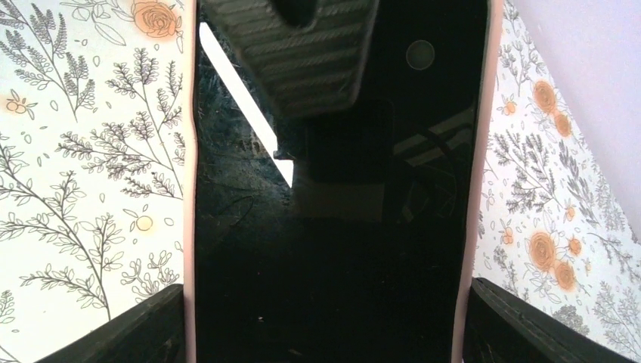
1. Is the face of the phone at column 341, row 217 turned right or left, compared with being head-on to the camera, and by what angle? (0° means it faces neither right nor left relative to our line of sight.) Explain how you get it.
Normal (right, down, forward): [0.00, 0.09, -1.00]
Result: right by 3 degrees
